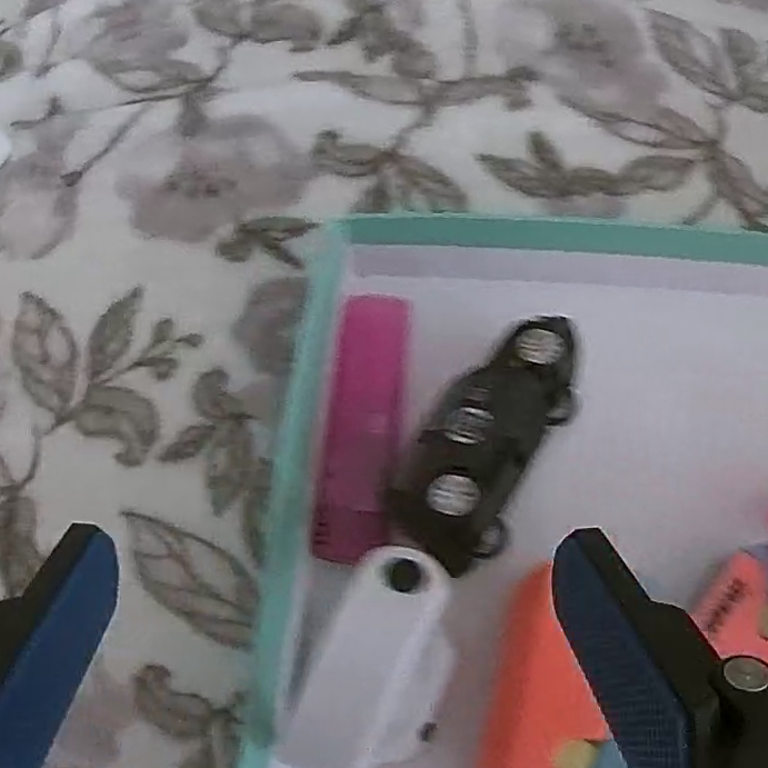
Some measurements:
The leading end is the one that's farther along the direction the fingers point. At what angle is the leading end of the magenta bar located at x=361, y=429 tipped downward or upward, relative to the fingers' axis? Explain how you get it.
Ends: upper x=377, y=294; lower x=344, y=564
Axis, lower to upper (right, down, forward): [0.10, -0.92, 0.38]
Fingers: [-0.08, -0.31, 0.95]
Result: 50° upward
